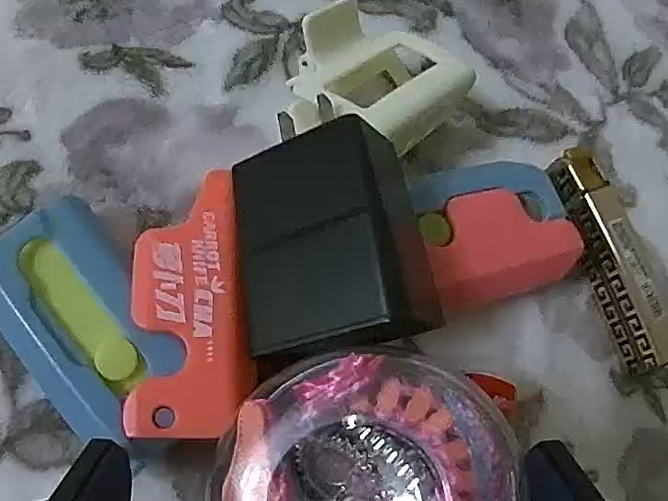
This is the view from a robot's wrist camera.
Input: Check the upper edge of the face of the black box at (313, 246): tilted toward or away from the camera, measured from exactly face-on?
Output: away from the camera
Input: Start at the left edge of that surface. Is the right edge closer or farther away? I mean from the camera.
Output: closer
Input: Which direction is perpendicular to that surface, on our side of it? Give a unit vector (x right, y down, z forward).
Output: [-0.48, -0.25, -0.84]
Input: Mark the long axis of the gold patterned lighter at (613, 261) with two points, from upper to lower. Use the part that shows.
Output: (564, 152) and (654, 374)
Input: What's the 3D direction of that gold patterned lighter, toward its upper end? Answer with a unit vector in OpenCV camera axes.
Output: [-0.35, -0.91, 0.21]
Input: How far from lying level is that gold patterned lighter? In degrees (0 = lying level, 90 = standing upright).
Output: 4°
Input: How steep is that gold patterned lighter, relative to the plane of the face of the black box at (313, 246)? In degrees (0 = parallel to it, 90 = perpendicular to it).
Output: 13°
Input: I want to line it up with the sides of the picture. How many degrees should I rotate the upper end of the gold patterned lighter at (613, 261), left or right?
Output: turn it right by 22°
